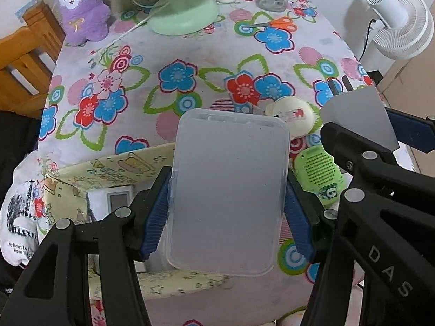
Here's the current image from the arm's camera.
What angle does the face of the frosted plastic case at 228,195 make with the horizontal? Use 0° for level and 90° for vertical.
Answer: 14 deg
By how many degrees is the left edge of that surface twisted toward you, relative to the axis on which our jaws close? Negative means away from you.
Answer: -1
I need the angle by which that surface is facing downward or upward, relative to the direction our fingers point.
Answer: 30 deg upward
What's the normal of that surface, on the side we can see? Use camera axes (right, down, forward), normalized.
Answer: [-0.03, -0.03, -1.00]
